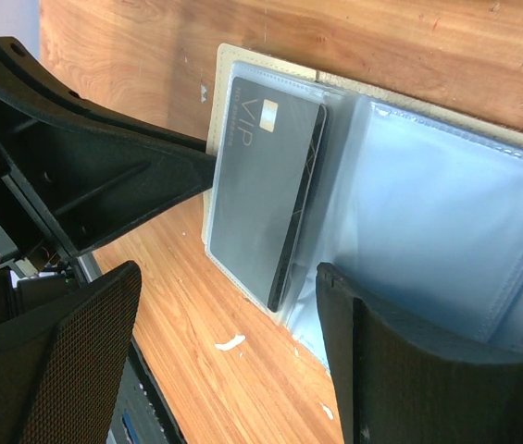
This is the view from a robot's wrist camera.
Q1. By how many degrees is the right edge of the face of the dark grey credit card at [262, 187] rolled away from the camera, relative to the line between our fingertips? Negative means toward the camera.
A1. -48

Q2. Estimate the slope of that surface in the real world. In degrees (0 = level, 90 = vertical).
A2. 7°

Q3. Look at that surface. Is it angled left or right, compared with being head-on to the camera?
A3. Left

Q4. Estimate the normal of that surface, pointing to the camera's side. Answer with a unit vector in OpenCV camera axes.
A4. [-0.72, 0.15, -0.68]

